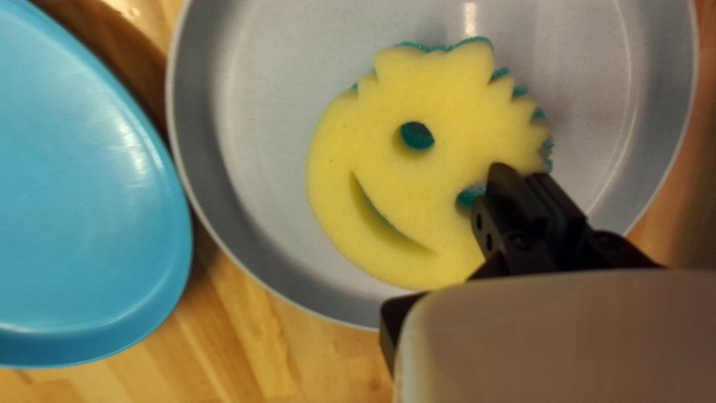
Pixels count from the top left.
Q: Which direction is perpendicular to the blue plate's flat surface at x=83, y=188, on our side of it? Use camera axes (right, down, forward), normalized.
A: (0.03, 0.48, -0.87)
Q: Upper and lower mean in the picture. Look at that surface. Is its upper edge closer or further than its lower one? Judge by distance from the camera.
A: closer
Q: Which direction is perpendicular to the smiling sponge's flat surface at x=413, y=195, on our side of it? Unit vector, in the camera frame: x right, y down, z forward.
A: (-0.17, 0.35, -0.92)
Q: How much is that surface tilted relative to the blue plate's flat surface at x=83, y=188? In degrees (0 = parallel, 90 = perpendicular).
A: 14°
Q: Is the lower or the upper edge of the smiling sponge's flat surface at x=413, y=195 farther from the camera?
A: lower
